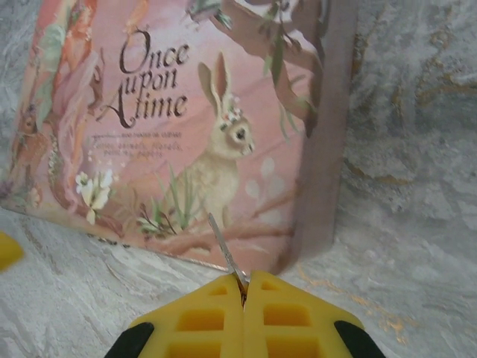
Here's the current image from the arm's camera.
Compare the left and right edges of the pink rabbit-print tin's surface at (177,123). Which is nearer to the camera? right
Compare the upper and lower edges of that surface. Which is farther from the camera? upper
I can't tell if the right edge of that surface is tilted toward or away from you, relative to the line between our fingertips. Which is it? toward
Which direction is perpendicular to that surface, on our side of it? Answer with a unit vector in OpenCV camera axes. [-0.50, -0.14, -0.85]
